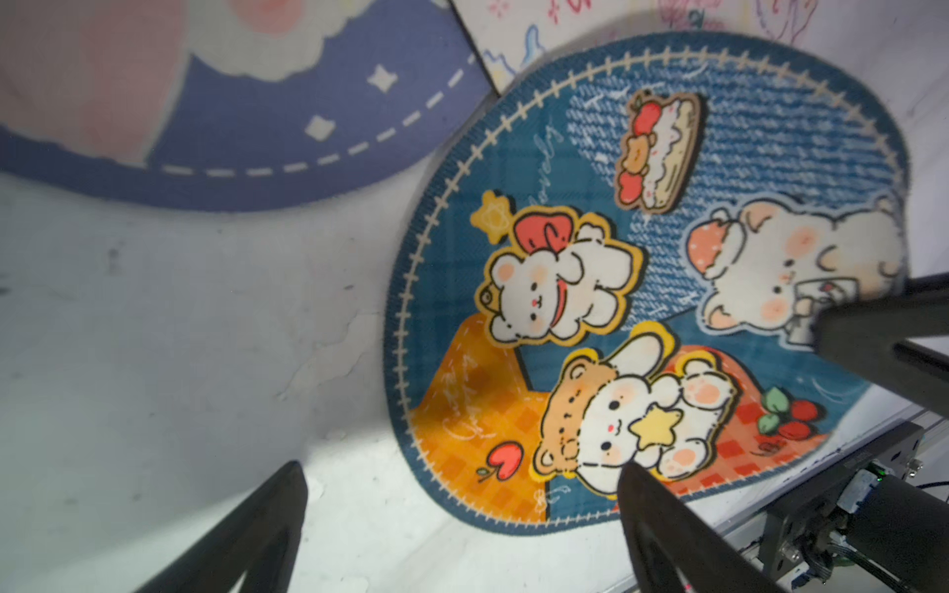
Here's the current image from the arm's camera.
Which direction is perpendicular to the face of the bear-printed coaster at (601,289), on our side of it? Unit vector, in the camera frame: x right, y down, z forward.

x=0.17, y=0.33, z=-0.93

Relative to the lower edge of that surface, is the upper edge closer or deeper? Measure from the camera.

closer

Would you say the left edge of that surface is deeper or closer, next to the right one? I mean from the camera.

closer

